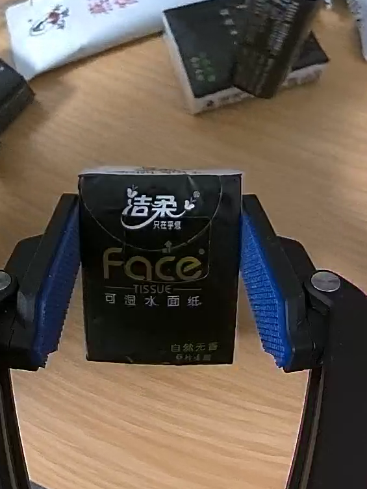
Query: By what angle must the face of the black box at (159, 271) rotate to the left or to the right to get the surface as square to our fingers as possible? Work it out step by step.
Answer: Normal (right, down, forward): [0.02, 0.14, -0.99]
Fingers: [-0.07, -0.58, 0.82]
Result: turn it right by 4 deg
